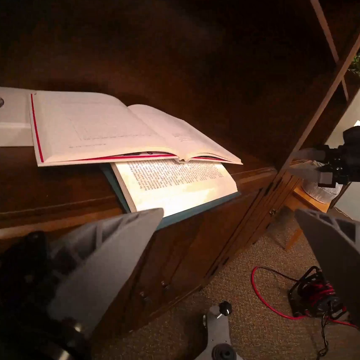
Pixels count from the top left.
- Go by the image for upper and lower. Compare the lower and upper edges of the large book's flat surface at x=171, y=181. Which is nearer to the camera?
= The lower edge
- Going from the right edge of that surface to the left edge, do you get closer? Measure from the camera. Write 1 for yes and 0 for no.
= 1
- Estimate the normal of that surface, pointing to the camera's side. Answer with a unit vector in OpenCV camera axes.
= x=0.51, y=-0.62, z=-0.60
